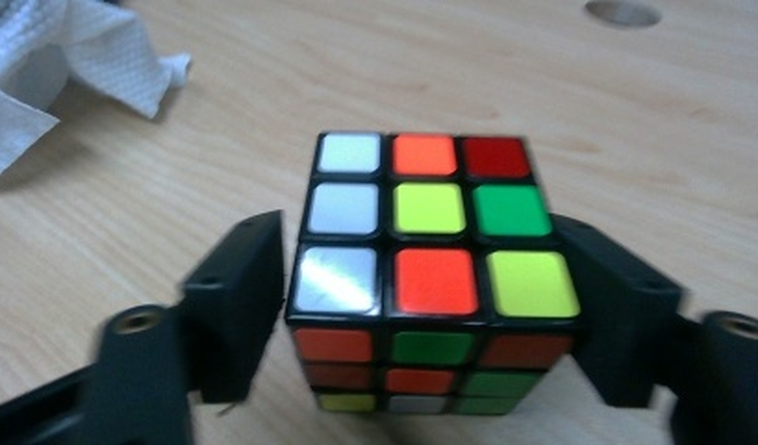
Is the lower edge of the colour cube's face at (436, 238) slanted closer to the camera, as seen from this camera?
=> yep
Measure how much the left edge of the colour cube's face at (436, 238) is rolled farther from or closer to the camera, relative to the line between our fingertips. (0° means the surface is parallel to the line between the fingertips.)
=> farther by 1°
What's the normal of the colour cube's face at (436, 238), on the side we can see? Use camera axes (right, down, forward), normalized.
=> [0.02, -0.63, -0.78]
